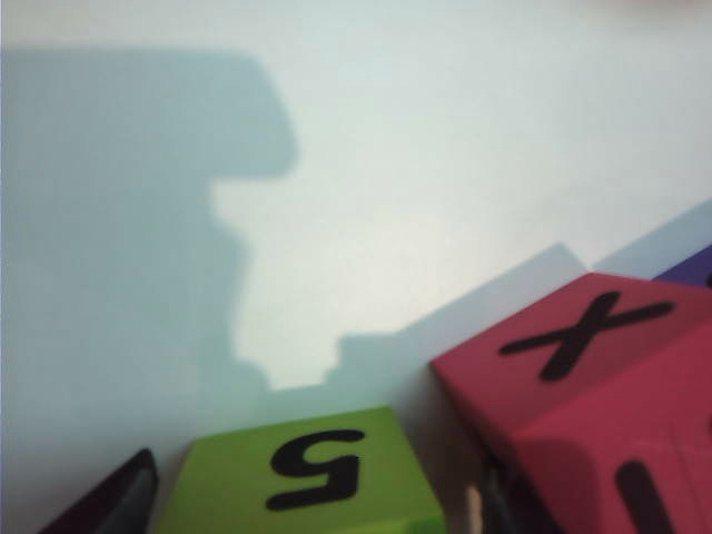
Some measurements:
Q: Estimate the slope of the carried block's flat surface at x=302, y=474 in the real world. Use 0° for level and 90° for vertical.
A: 89°
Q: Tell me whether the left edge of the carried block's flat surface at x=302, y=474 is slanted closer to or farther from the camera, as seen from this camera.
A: farther
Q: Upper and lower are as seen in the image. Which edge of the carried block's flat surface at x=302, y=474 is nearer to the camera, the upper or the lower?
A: lower
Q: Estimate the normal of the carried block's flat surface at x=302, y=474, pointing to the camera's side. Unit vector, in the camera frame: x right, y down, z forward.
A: (-0.10, -0.99, -0.07)
